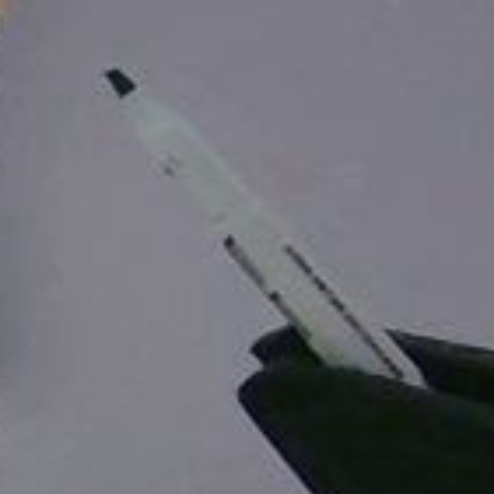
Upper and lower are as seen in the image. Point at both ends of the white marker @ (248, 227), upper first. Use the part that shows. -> (112, 70) and (395, 398)
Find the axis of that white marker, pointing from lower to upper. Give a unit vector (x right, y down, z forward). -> [-0.55, -0.79, -0.25]
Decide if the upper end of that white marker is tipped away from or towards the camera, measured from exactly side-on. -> Towards the camera
